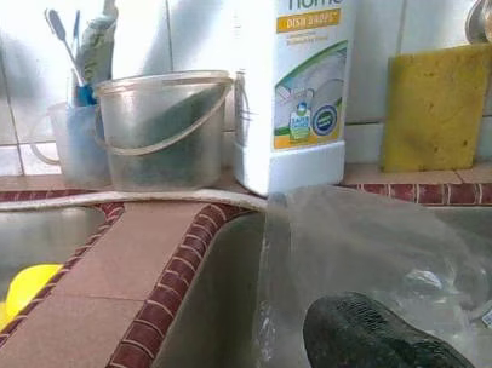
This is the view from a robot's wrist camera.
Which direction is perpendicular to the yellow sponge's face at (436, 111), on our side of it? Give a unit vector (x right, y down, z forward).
[-0.08, 0.21, -0.98]
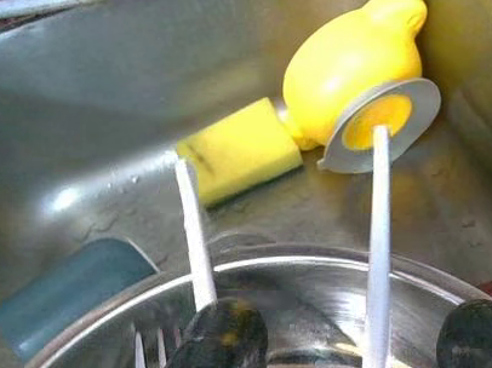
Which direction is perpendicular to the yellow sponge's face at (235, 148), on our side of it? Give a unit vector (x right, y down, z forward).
[-0.33, -0.50, -0.80]
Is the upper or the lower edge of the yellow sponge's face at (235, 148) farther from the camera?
upper
